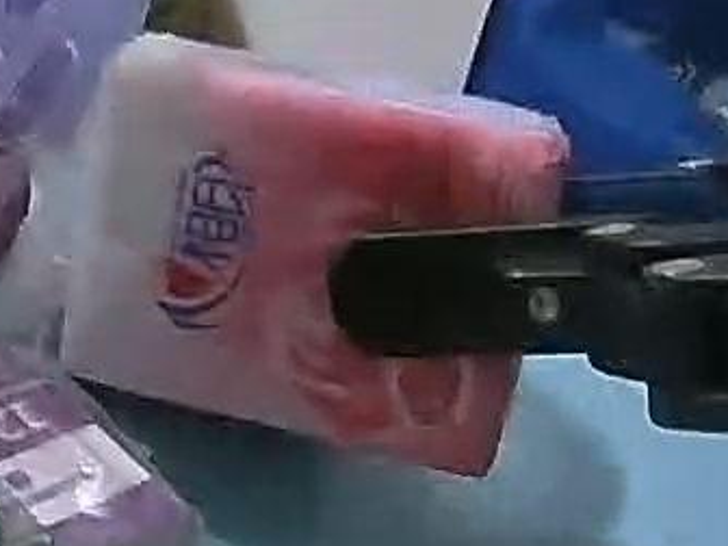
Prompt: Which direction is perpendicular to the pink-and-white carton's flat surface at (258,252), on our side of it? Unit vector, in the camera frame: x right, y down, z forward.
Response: [-0.14, 0.24, -0.96]

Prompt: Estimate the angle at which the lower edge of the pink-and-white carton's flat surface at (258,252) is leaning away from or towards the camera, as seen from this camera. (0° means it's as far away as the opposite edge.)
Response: away from the camera by 14 degrees

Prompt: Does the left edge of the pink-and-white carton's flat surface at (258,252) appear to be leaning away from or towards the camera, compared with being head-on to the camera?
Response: away from the camera

